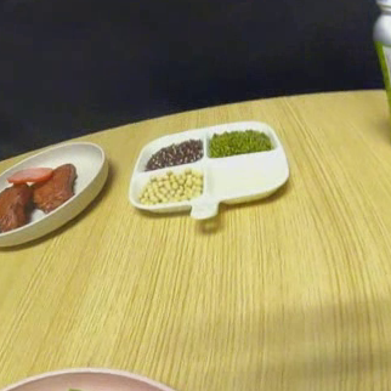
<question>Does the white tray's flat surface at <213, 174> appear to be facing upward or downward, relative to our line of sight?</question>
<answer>up</answer>
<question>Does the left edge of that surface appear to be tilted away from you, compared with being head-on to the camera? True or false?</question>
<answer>true</answer>
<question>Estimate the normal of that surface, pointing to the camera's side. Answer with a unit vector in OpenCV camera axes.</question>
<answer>(-0.27, -0.78, -0.57)</answer>
